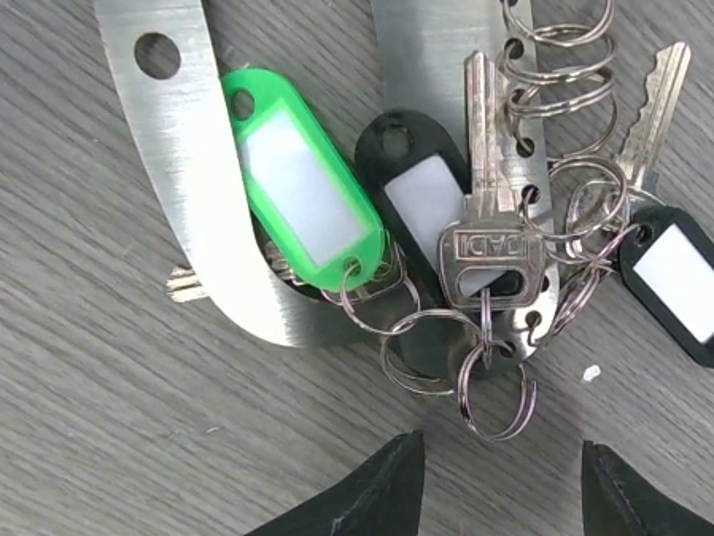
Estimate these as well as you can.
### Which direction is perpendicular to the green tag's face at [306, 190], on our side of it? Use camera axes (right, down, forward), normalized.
x=-0.27, y=0.07, z=-0.96

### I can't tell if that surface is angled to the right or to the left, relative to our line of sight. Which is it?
Left

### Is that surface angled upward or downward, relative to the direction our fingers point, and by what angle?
Up by 36 degrees

